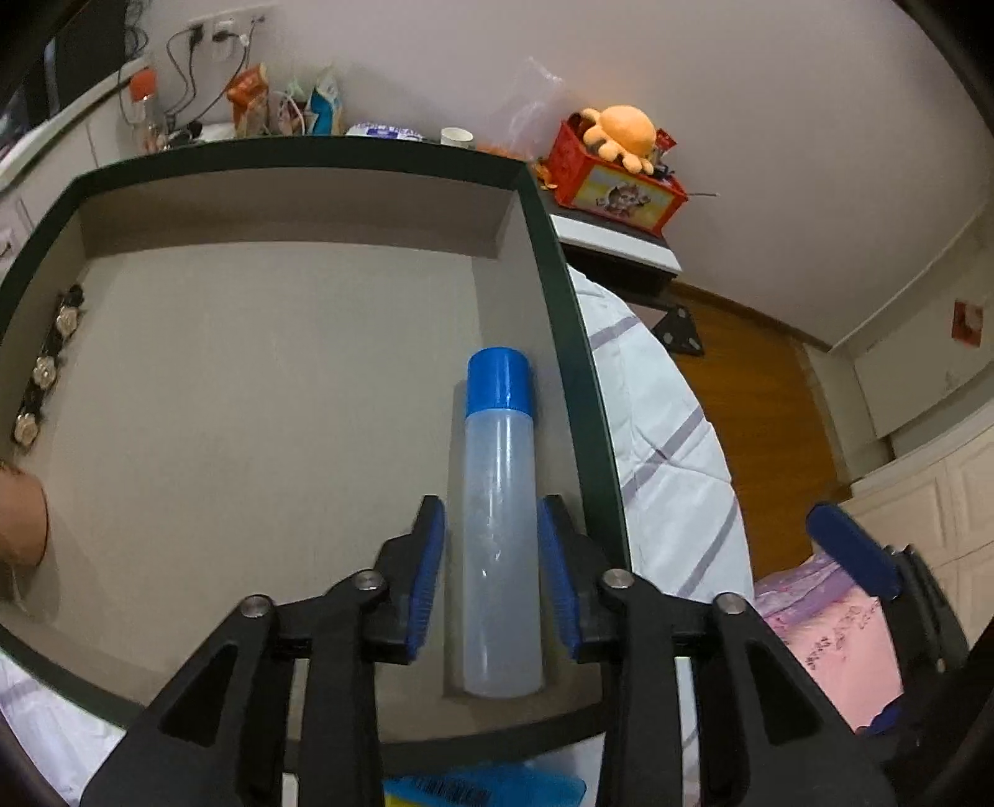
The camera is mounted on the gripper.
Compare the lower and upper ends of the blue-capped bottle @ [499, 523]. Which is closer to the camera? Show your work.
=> Ends: upper [500, 347]; lower [497, 697]
Axis, lower to upper (right, down, forward): x=0.00, y=-0.89, z=0.46
Result: Lower
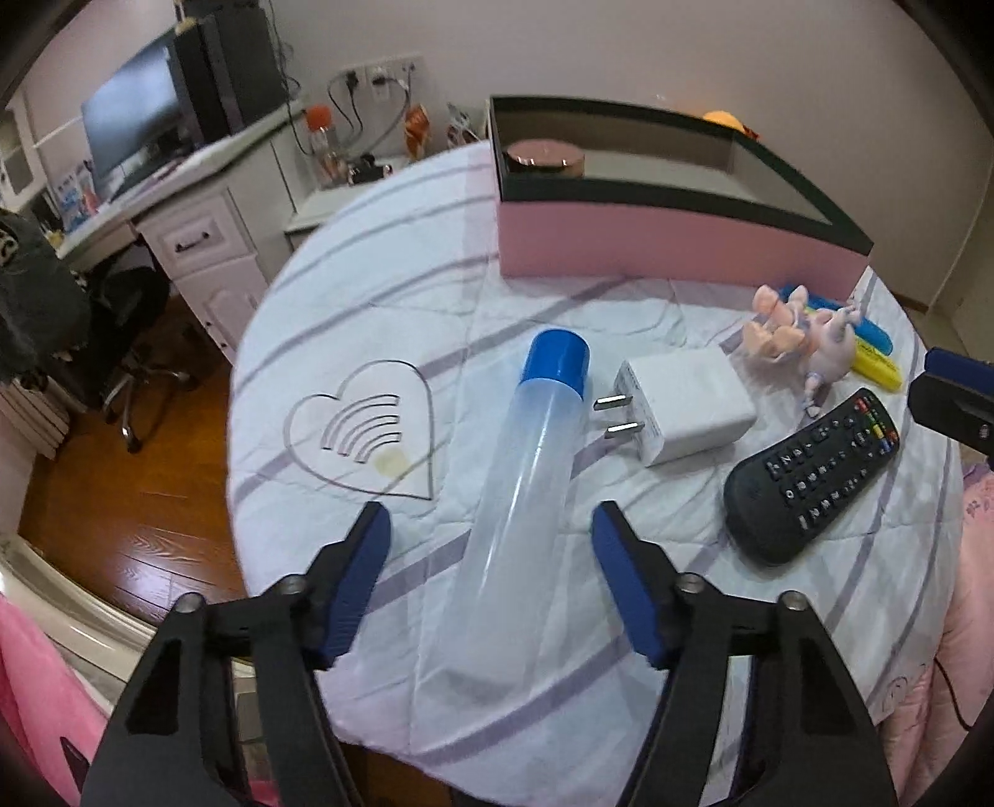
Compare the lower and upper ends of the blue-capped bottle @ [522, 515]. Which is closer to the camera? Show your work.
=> Ends: upper [557, 328]; lower [477, 697]
Axis, lower to upper (right, down, forward): x=0.22, y=-0.90, z=0.39
Result: Lower
